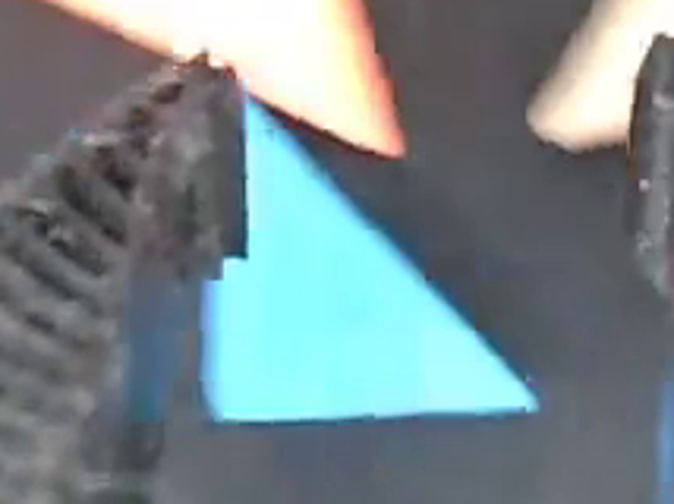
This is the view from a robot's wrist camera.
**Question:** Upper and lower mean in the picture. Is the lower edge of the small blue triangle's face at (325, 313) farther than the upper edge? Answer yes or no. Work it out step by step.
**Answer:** Normal (right, down, forward): x=0.10, y=0.31, z=-0.95
Result: yes

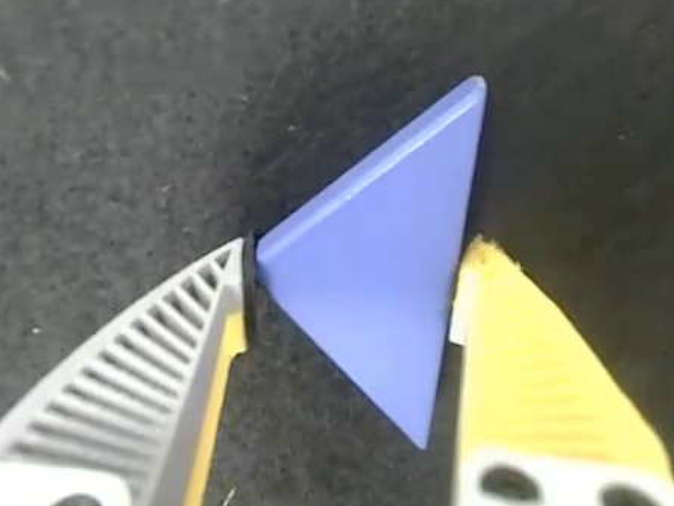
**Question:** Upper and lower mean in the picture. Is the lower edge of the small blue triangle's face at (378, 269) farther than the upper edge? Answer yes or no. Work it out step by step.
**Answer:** Normal (right, down, forward): x=0.08, y=0.49, z=-0.87
Result: yes

